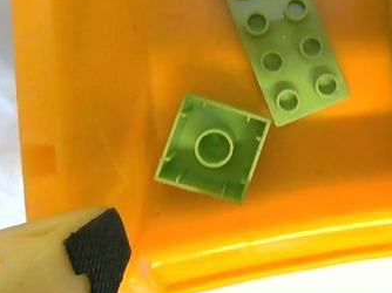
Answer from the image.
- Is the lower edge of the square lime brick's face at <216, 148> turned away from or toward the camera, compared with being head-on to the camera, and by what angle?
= 7° away from the camera
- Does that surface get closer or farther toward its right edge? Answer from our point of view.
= closer
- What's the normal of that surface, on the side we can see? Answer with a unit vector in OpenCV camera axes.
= [-0.23, 0.12, -0.97]
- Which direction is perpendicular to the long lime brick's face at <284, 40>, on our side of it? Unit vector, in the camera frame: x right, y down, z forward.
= [-0.17, 0.11, -0.98]
